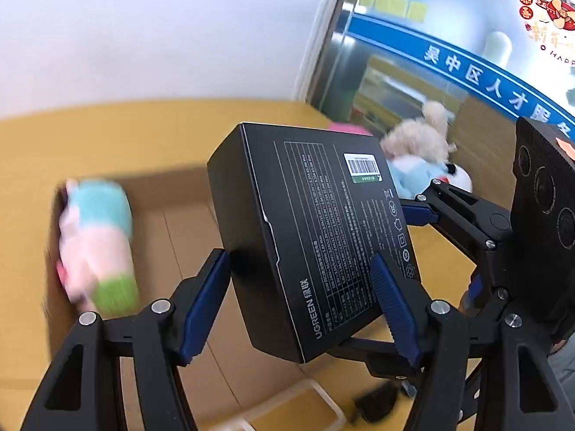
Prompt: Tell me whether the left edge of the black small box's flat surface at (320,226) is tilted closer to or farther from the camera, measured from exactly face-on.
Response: closer to the camera

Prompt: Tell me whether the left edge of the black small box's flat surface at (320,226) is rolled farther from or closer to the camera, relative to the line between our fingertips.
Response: closer to the camera

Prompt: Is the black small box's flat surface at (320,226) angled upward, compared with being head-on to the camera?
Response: yes

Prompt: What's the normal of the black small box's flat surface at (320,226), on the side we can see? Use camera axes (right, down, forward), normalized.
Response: [0.51, -0.21, -0.84]

